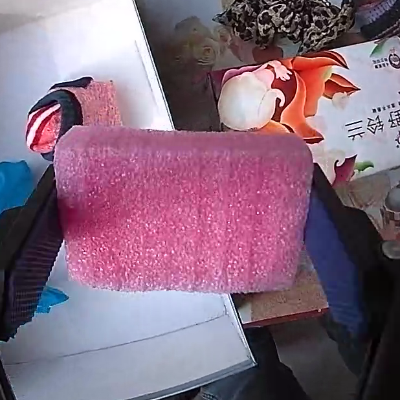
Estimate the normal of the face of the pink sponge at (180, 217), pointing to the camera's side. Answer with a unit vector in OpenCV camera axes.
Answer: (0.03, 0.41, -0.91)
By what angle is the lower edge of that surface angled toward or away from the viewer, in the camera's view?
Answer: away by 27 degrees
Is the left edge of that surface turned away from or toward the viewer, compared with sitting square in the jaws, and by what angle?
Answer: away by 1 degree
